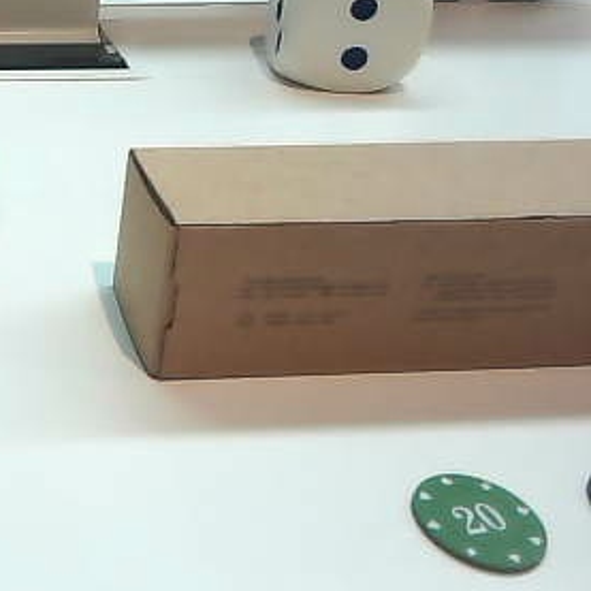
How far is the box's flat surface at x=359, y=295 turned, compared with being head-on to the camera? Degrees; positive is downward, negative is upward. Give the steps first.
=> Normal (right, down, forward): [0.38, 0.53, -0.76]
Result: 35
